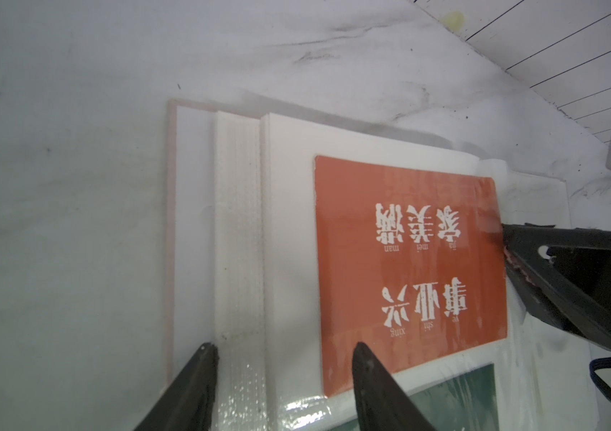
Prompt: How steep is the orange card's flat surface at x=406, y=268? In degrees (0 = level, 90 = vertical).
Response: 2°

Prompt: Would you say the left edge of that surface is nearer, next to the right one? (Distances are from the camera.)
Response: Yep

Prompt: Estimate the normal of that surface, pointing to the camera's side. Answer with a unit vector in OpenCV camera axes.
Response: (0.50, -0.09, -0.86)

